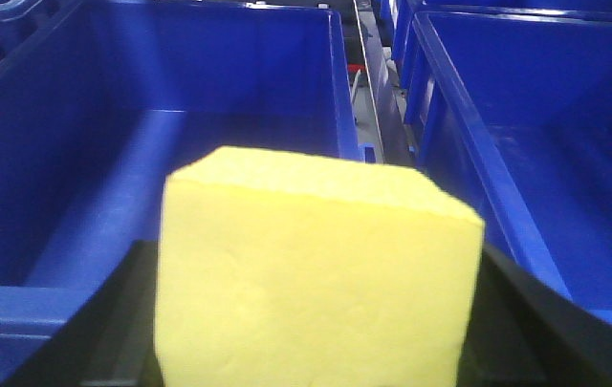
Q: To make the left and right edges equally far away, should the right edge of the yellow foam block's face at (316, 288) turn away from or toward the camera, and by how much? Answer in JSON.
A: {"turn": "toward", "degrees": 2}
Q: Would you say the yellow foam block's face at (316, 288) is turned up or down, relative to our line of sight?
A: Down
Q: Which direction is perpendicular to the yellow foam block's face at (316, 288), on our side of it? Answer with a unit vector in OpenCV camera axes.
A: (0.01, 0.38, -0.92)
